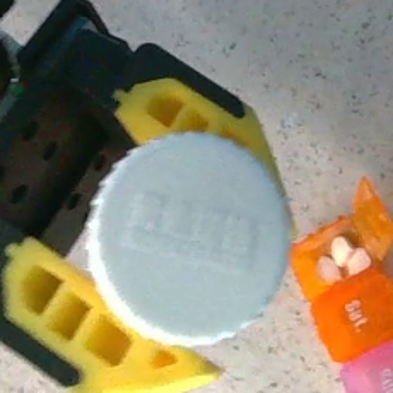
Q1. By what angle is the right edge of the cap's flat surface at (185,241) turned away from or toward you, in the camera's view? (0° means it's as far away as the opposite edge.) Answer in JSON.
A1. {"direction": "away", "degrees": 1}

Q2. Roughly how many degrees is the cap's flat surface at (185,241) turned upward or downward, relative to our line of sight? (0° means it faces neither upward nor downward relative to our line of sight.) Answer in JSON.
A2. {"direction": "up", "degrees": 2}

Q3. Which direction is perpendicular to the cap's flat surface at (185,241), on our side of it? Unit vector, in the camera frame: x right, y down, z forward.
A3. [0.03, -0.10, -0.99]

